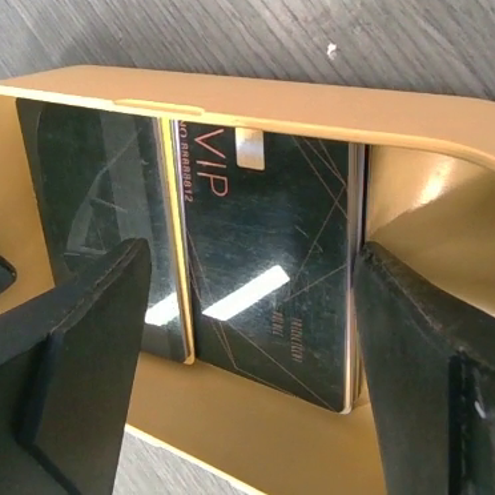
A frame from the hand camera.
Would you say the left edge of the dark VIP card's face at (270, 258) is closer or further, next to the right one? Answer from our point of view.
further
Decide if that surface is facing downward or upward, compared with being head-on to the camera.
down
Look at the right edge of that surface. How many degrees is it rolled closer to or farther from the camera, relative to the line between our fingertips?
closer by 30 deg
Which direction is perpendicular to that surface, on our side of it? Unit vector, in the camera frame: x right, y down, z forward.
x=-0.51, y=0.41, z=-0.75
